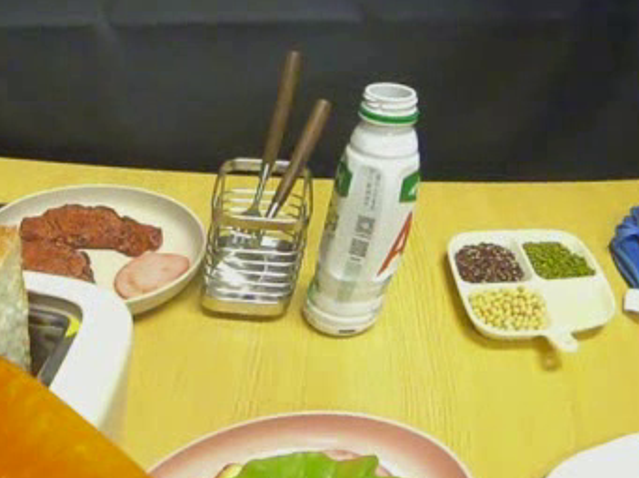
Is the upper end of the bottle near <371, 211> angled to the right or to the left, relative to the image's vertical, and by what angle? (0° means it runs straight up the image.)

14° right

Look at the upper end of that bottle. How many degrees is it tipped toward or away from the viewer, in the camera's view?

26° toward

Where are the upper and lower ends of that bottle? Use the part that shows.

<394, 83> and <332, 335>

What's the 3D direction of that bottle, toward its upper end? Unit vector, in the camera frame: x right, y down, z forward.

(0.17, -0.86, -0.47)

